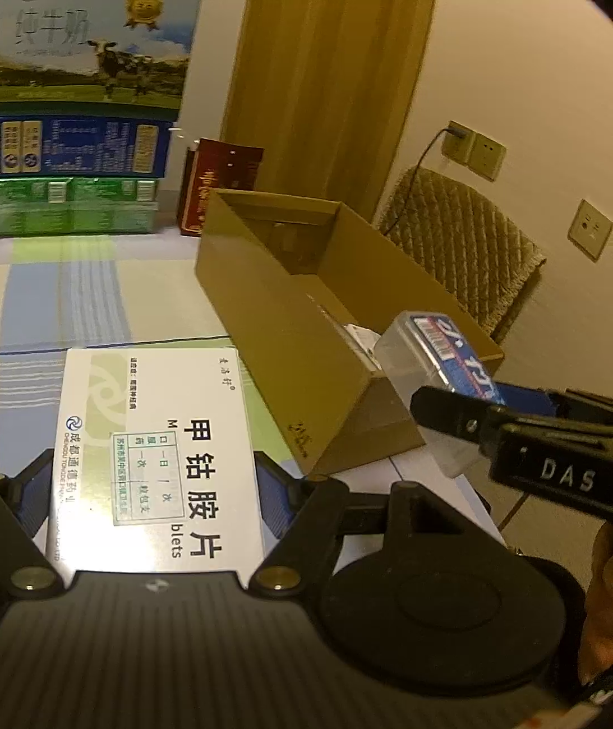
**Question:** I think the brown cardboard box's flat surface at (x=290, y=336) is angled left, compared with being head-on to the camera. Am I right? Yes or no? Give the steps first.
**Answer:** Normal (right, down, forward): x=-0.82, y=0.10, z=-0.56
Result: Yes

